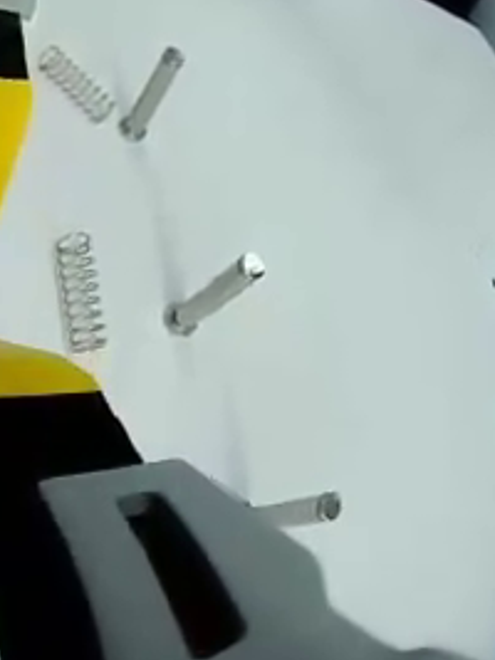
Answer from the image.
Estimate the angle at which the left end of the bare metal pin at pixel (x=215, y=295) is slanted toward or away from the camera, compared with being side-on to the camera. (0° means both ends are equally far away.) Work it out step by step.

Ends: left (x=169, y=328); right (x=260, y=259)
Axis, right to left (right, down, forward): (-0.61, 0.33, 0.72)
Result: away by 48°

